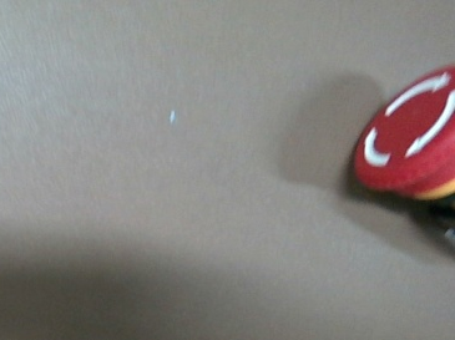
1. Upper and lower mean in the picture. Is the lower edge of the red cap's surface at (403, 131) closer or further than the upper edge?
closer
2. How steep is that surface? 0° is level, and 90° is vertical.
85°
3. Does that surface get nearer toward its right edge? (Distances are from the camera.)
yes
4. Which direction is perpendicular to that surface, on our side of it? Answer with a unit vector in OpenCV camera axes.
x=-0.75, y=-0.49, z=-0.44
